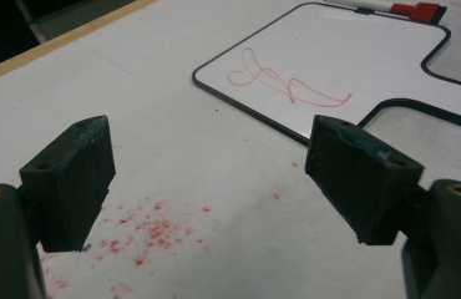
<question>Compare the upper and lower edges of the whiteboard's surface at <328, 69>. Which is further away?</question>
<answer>Upper</answer>
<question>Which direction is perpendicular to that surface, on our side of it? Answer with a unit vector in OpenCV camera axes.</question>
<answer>[-0.07, -0.66, -0.75]</answer>
